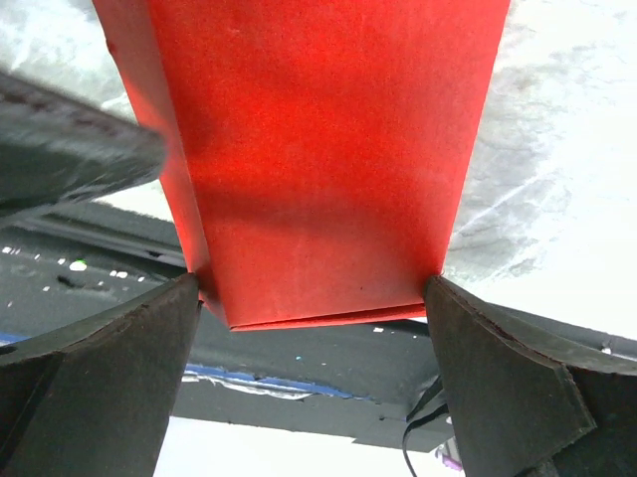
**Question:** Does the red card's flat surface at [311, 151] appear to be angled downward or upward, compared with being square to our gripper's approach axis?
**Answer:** Up.

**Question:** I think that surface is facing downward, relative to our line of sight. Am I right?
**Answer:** Yes.

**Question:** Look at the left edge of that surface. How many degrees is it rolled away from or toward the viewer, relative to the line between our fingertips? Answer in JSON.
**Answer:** {"direction": "toward", "degrees": 11}

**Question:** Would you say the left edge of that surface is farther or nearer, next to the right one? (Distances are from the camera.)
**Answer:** Nearer.

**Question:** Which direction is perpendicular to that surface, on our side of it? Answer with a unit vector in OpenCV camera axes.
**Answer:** x=0.16, y=0.60, z=-0.78

